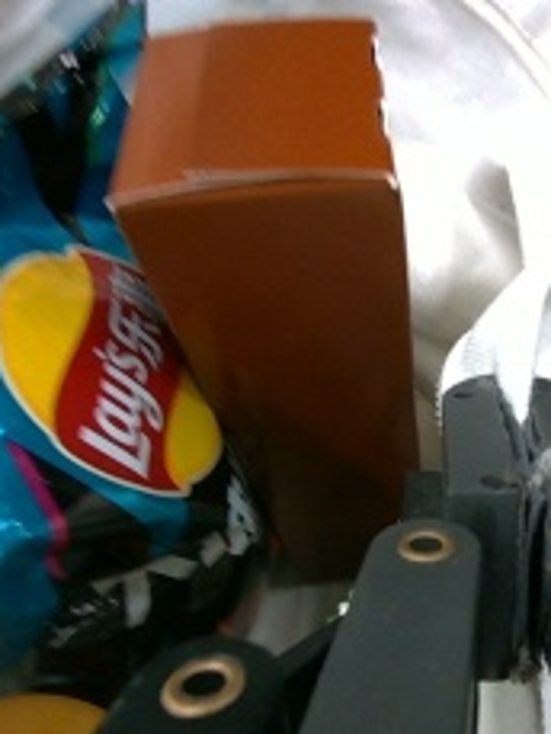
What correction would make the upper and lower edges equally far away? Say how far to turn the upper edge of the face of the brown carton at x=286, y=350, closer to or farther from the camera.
turn it 44° farther from the camera
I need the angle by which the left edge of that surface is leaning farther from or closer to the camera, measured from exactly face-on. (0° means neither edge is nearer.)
2° farther
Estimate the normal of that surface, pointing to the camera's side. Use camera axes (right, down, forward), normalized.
x=-0.03, y=0.71, z=-0.70
